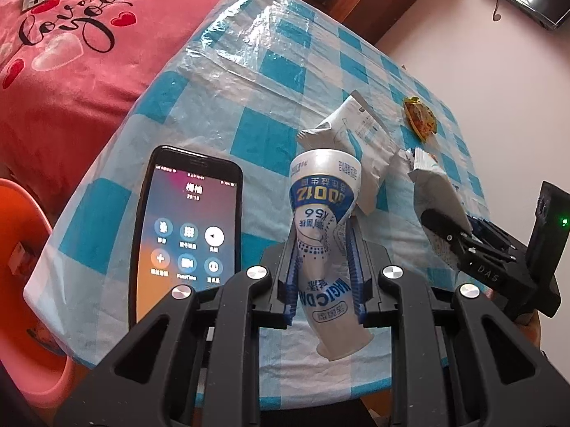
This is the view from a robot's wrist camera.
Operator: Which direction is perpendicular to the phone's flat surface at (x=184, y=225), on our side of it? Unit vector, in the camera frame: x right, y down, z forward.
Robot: [0.45, -0.35, -0.83]
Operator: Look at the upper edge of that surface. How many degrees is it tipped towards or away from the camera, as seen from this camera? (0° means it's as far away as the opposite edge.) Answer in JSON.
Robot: {"direction": "away", "degrees": 17}
